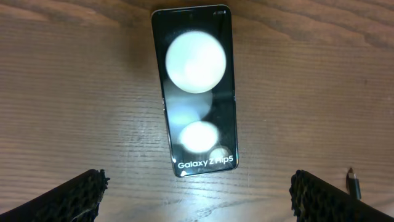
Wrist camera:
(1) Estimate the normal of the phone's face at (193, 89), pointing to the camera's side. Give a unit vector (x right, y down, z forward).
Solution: x=0.10, y=0.25, z=-0.96
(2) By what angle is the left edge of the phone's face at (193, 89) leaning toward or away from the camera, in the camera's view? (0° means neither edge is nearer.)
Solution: 5 degrees toward
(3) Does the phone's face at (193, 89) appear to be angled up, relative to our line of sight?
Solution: No
